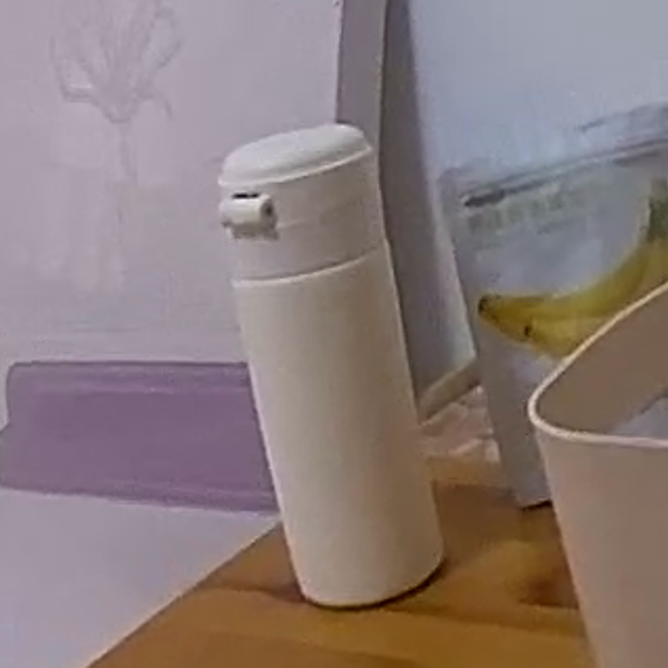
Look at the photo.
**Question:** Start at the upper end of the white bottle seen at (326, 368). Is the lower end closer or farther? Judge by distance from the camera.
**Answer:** Farther.

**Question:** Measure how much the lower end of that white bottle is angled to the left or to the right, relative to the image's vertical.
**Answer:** To the right by 10°.

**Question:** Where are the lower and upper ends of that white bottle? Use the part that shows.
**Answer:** (374, 602) and (292, 132)

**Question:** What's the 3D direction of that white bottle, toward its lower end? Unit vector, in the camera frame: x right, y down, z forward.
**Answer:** (0.18, 0.94, 0.29)

